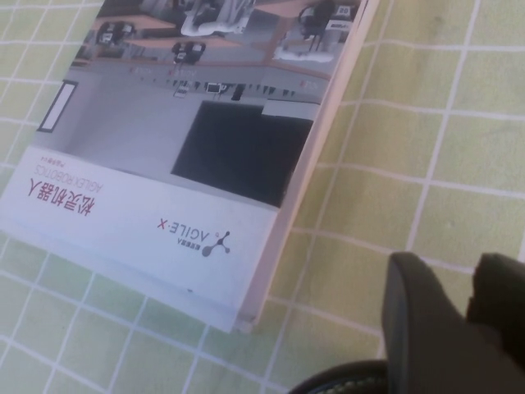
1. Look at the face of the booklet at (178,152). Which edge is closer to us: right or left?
Right.
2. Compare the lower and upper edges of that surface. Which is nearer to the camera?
Lower.
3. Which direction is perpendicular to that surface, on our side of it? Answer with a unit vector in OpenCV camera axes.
(-0.42, -0.38, -0.82)
